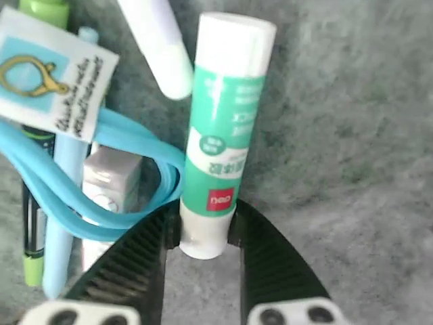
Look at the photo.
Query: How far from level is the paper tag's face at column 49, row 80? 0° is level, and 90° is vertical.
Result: 51°.
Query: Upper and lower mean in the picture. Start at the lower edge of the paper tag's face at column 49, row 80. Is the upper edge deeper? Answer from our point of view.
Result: Yes.
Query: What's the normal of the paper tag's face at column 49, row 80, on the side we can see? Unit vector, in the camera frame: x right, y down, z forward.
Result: [0.47, -0.11, -0.88]
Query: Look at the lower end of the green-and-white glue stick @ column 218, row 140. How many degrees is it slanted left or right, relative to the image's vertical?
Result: 9° left.
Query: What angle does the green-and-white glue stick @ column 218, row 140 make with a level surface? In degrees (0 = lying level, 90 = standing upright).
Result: 0°.
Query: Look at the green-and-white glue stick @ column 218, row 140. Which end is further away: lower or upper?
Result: Lower.
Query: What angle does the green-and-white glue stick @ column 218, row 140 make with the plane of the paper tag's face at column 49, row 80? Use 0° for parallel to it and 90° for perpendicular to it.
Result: 39°.
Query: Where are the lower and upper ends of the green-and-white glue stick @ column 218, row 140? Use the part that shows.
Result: column 199, row 259 and column 239, row 15
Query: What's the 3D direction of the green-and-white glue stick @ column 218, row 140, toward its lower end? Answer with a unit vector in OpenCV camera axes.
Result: [-0.14, 0.83, 0.54]
